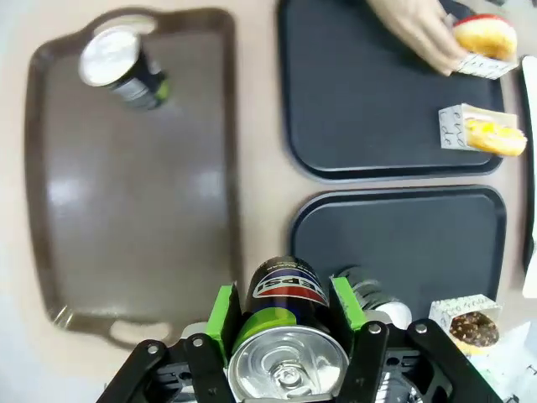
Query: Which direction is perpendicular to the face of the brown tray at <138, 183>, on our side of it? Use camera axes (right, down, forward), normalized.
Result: x=0.06, y=0.11, z=-0.99
